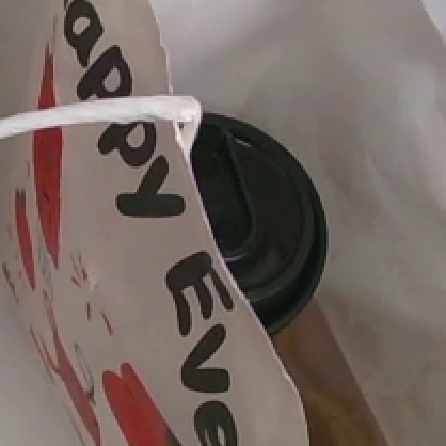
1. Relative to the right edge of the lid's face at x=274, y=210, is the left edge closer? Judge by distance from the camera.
yes
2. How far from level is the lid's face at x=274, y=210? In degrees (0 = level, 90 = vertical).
5°
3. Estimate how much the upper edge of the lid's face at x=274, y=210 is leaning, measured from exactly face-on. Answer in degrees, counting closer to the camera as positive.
-26
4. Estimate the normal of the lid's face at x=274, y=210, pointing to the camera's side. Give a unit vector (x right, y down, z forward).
x=0.35, y=-0.39, z=-0.85
